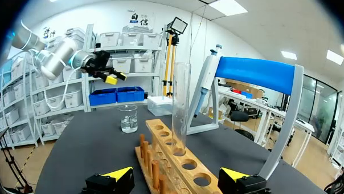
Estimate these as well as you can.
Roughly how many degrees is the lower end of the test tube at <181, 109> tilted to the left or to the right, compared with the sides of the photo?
To the left by 2 degrees
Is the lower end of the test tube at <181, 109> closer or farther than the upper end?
Farther
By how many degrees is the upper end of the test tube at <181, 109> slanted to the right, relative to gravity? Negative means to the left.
-3
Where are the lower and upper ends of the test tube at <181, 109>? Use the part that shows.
<179, 155> and <182, 62>
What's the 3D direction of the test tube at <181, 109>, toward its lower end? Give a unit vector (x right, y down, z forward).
[-0.01, 0.98, 0.18]
